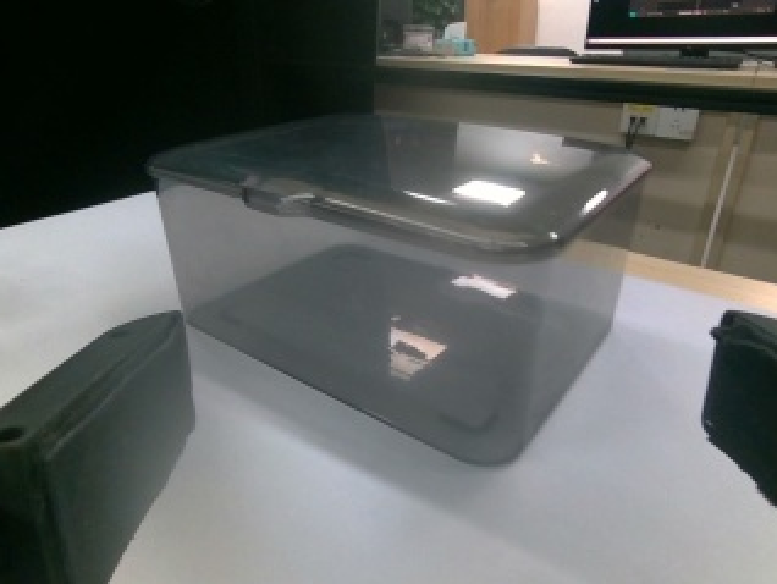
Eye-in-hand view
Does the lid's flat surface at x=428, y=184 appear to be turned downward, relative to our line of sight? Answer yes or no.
no
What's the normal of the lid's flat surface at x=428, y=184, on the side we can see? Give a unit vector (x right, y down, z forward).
x=-0.02, y=-0.88, z=-0.48
